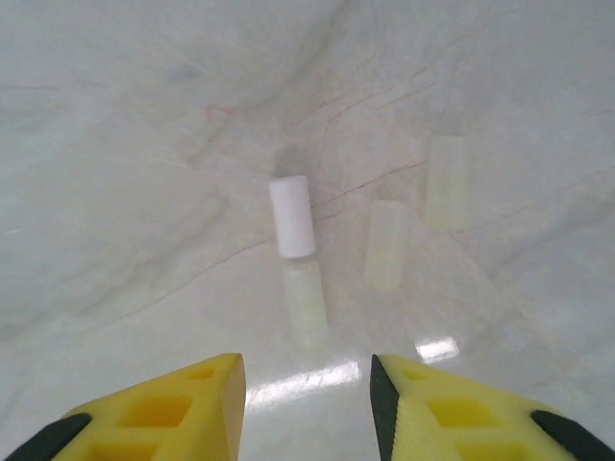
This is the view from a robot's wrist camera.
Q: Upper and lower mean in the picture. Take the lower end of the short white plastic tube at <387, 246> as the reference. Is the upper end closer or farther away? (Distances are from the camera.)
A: closer
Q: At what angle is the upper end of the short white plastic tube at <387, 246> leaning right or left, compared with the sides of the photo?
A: right by 7°
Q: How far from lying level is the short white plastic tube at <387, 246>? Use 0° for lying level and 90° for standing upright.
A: 3°
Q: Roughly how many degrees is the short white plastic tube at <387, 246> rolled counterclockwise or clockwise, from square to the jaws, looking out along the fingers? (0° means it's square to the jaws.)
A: clockwise by 5°
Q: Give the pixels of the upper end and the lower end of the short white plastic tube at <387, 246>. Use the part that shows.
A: <393, 201> and <381, 290>
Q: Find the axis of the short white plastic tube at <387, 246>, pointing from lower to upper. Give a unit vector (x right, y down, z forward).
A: [0.07, -0.96, -0.26]
